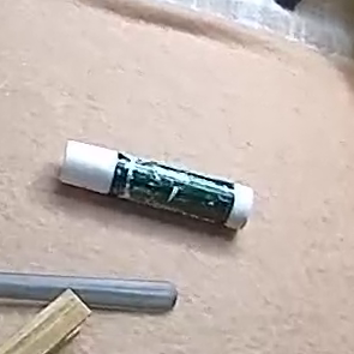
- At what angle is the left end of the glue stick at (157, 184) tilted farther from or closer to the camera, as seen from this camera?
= 7 degrees closer
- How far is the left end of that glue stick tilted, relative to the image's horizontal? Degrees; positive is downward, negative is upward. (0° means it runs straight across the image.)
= -15
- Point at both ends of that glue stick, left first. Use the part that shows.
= (62, 160) and (251, 210)
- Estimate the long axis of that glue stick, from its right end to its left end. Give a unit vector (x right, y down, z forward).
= [-0.96, -0.25, -0.14]
